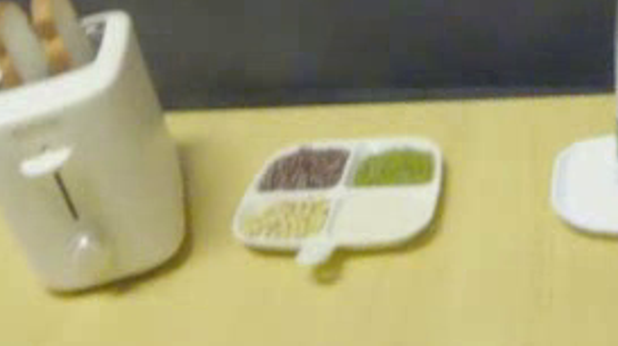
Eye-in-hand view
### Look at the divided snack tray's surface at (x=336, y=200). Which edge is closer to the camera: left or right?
Right

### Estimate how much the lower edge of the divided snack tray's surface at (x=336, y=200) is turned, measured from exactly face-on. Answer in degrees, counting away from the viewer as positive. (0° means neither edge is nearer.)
-56

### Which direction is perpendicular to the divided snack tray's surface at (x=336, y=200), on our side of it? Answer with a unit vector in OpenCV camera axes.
[-0.19, -0.84, -0.51]

